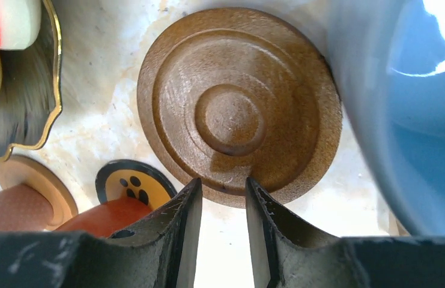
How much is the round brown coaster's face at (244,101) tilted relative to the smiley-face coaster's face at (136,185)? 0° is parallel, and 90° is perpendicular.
2 degrees
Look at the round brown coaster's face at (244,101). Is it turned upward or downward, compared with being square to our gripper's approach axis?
Upward
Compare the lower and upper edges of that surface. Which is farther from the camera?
The lower edge
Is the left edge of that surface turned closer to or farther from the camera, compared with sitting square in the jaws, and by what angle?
Farther from the camera by 21 degrees
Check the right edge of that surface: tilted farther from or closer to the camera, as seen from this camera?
Closer to the camera
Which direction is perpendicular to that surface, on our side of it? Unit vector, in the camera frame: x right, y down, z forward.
x=-0.38, y=0.44, z=-0.82
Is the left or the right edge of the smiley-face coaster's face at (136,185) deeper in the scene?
The left edge
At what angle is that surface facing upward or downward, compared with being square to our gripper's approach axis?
Upward by 21 degrees
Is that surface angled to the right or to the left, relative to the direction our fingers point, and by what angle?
To the left by 21 degrees
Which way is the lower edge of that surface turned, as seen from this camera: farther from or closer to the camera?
Farther from the camera
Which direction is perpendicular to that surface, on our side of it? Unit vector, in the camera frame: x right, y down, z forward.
x=-0.35, y=0.45, z=-0.82
